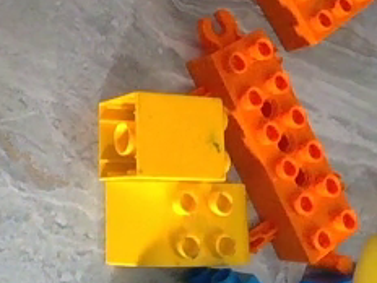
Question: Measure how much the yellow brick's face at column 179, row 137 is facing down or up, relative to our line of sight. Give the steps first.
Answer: Normal (right, down, forward): x=0.54, y=-0.09, z=-0.84
Result: up by 6°

